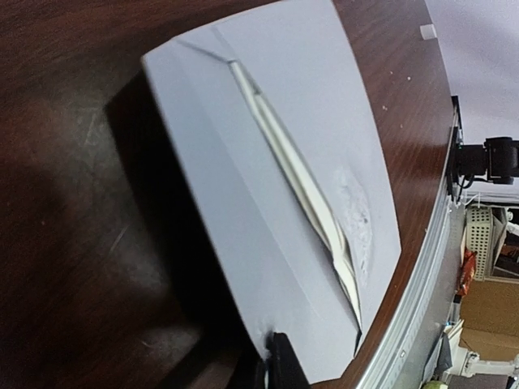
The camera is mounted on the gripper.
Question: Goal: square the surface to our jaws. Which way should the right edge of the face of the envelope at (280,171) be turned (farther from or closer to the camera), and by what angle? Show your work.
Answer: Normal (right, down, forward): x=0.69, y=0.00, z=-0.73
Line between the fingertips: x=1.00, y=0.00, z=-0.04
Result: Turn it 45 deg closer to the camera.

